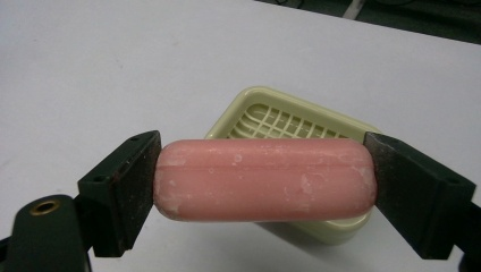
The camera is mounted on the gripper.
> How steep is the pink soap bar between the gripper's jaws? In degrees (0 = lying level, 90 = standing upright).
4 degrees
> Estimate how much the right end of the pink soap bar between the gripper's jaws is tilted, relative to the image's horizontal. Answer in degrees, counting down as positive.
-2
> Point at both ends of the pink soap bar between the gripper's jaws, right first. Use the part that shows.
(375, 177) and (155, 183)
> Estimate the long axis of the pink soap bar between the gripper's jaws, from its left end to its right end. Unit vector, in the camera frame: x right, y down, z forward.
[1.00, -0.02, 0.01]
